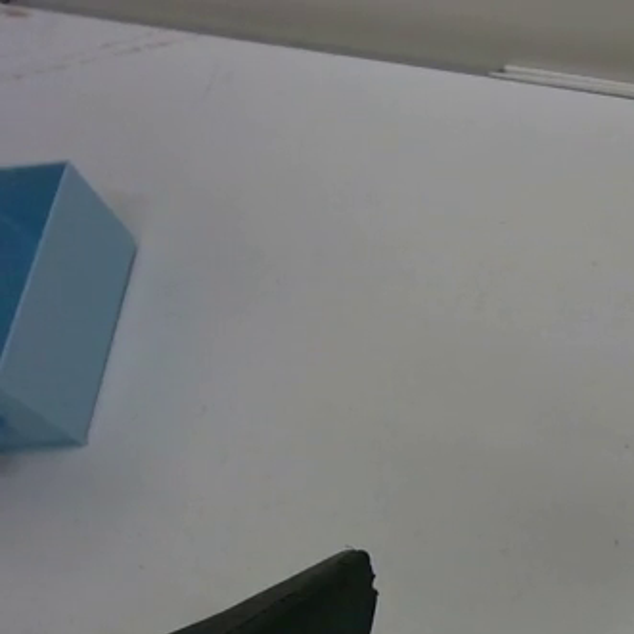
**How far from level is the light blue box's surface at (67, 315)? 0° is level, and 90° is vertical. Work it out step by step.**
Normal (right, down, forward): (0.93, -0.12, -0.34)
Up: (-0.36, -0.60, -0.71)
Result: 89°

